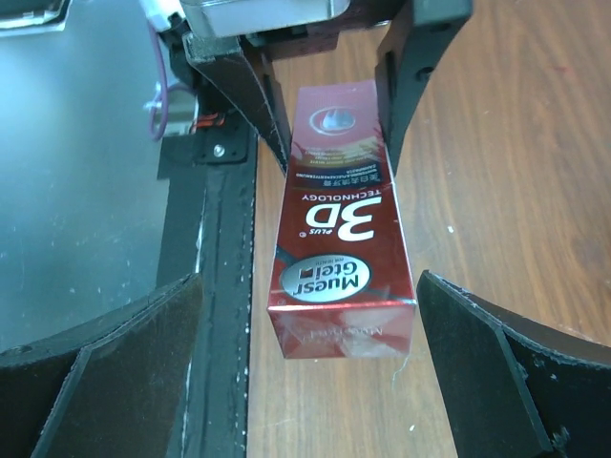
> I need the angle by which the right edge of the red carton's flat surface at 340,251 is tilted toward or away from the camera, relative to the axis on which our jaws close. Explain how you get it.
Normal (right, down, forward): x=-0.13, y=-0.73, z=-0.67
Line between the fingertips: x=1.00, y=0.00, z=-0.02
Result: Toward the camera by 7 degrees
